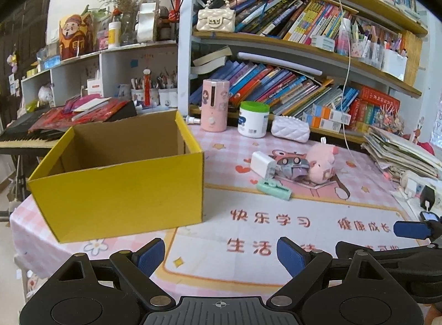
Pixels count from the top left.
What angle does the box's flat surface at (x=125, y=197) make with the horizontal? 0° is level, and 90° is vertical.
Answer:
90°
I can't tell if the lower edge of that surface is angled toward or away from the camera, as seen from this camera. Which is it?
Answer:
Away
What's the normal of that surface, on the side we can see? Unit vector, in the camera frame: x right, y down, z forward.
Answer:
x=0.32, y=0.48, z=-0.82
